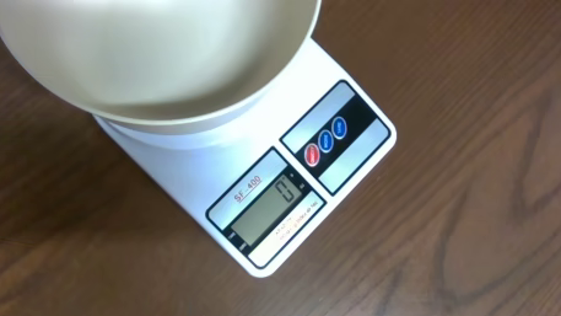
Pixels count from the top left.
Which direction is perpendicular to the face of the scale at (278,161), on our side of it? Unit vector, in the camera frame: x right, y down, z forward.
(0.20, -0.21, -0.96)
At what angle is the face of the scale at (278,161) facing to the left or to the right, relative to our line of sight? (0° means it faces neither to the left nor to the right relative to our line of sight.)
to the right by 11°
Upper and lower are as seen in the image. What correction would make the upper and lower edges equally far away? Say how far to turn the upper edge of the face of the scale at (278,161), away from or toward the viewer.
turn it toward the viewer by 12°
